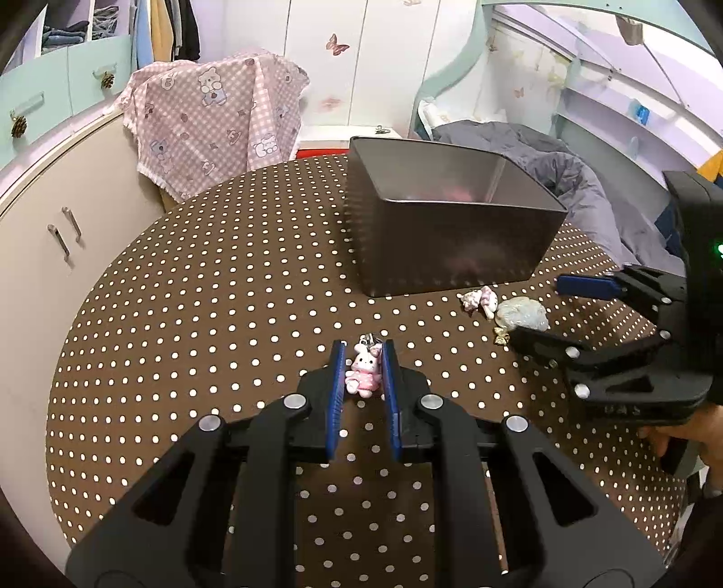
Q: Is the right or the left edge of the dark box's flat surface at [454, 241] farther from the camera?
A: The right edge
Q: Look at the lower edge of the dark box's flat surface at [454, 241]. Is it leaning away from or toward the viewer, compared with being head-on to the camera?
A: Away from the viewer
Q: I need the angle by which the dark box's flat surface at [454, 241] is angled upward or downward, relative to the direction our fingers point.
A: 32° downward
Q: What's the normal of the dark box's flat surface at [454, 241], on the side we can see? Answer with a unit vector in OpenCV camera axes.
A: (0.20, 0.76, -0.62)
